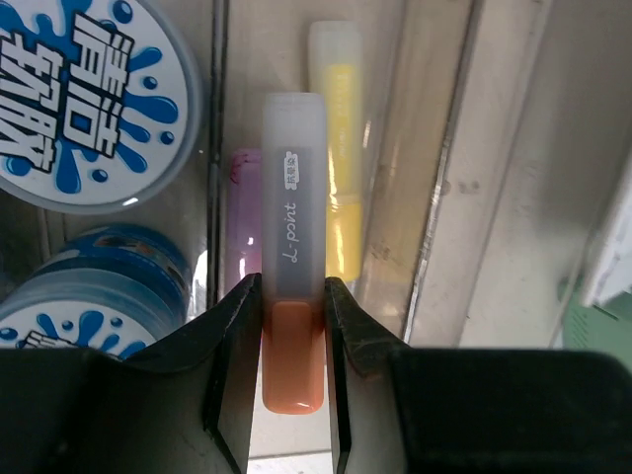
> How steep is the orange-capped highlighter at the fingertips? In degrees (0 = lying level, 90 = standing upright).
19 deg
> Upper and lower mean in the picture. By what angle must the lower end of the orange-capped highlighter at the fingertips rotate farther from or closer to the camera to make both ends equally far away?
turn it 4 deg closer to the camera
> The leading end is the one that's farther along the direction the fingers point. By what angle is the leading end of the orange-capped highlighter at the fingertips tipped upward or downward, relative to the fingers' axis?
41 deg upward
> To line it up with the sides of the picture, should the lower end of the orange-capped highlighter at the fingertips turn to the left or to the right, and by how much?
0 deg
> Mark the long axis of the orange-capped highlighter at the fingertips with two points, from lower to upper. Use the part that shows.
<292, 414> and <295, 93>
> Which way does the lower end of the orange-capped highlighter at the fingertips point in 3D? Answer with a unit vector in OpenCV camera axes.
[-0.01, 1.00, 0.02]
